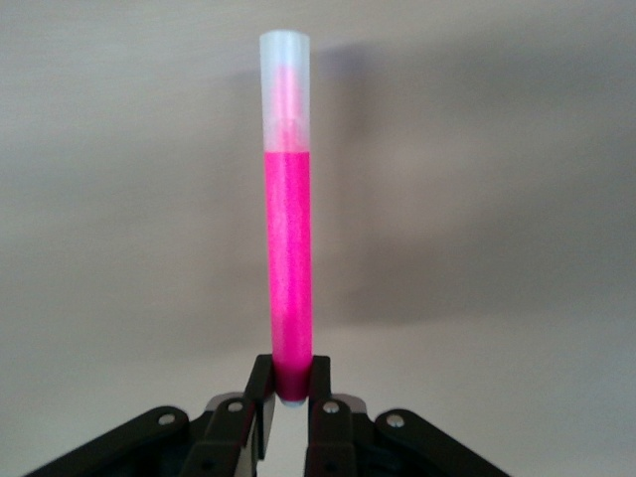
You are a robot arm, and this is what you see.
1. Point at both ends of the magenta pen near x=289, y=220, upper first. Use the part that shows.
x=284, y=31 and x=294, y=402
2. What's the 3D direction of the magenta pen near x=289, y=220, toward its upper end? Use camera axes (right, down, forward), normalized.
[-0.01, -0.97, -0.23]
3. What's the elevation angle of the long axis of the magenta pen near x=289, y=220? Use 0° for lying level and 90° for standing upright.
12°.
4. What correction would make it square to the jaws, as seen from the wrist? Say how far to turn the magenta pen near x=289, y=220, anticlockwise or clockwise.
0°.
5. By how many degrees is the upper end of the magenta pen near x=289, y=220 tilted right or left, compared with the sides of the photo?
2° left.
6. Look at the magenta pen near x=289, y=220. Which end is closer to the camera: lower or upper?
The upper end.
